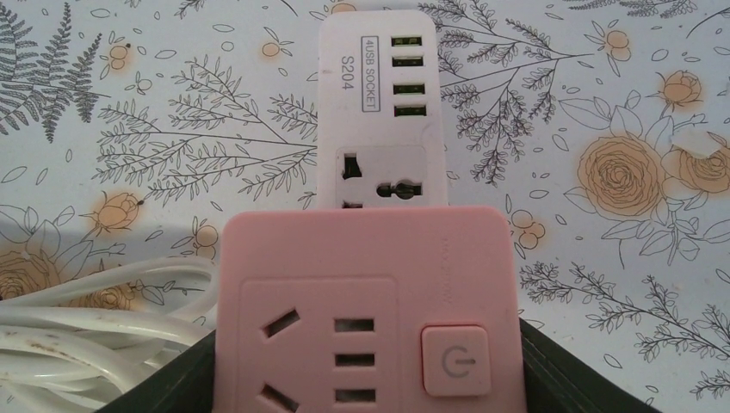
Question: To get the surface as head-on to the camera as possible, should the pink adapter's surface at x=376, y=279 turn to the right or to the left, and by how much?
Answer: 0 degrees

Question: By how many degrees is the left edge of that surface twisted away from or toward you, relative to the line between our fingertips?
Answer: 0 degrees

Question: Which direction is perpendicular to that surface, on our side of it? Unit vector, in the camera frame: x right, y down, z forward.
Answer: [-0.04, -0.18, -0.98]

